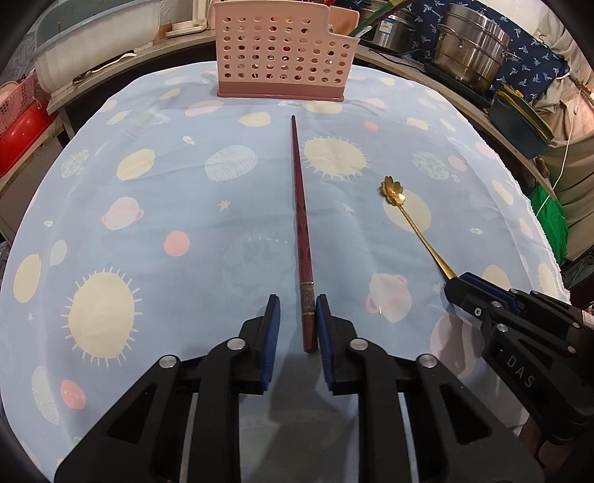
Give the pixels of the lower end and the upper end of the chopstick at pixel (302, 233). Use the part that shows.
(312, 352) and (292, 115)

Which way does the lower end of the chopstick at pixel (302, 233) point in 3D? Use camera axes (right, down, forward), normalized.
[0.05, 0.85, -0.52]

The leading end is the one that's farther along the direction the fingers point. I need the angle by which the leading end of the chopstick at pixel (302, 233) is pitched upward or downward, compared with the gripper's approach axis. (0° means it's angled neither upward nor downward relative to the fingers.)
43 degrees up

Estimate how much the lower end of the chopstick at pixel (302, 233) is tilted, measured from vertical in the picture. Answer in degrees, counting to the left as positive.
-5

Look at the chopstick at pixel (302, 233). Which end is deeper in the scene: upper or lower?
upper

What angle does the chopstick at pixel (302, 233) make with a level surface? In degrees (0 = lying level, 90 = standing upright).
0 degrees

